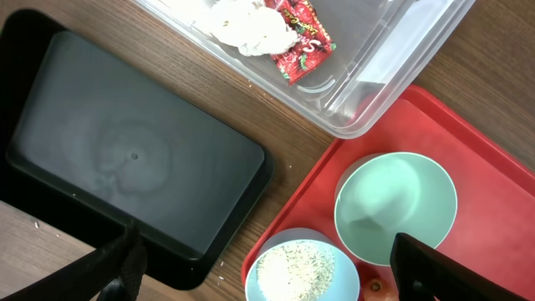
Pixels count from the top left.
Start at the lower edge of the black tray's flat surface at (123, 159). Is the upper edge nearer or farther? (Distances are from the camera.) nearer
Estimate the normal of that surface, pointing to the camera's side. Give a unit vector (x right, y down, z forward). [0.00, 0.21, -0.98]
